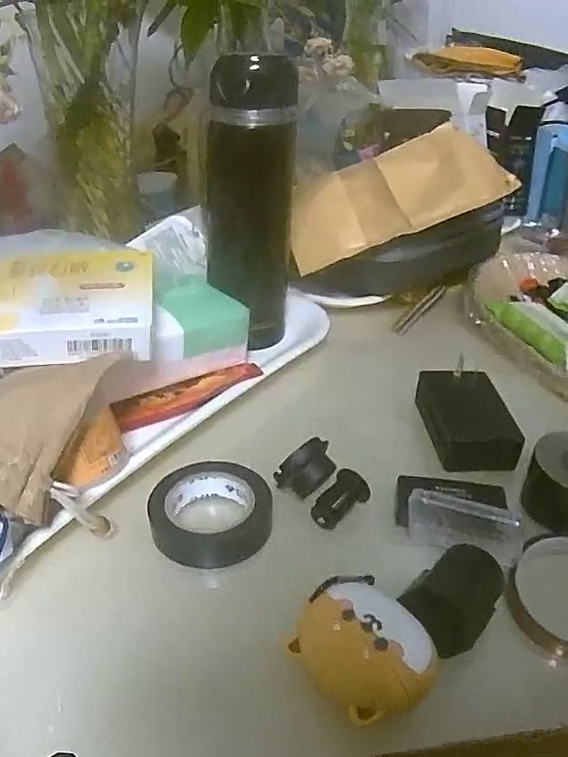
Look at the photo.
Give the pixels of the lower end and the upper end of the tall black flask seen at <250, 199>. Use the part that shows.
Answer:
<256, 349> and <246, 52>
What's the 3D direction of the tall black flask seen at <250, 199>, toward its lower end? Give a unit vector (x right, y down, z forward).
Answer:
(0.02, 0.85, 0.53)
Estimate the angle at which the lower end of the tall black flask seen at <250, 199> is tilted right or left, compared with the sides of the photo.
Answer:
Right by 2 degrees
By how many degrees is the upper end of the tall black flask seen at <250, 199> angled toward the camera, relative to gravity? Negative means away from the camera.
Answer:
-2
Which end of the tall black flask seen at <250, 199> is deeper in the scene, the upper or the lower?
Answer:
The lower end
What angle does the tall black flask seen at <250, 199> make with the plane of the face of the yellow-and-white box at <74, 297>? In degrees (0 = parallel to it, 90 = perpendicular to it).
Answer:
78 degrees
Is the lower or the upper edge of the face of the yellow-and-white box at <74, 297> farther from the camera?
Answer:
The upper edge
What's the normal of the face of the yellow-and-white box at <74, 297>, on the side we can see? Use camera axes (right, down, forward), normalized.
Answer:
(0.16, -0.77, -0.62)
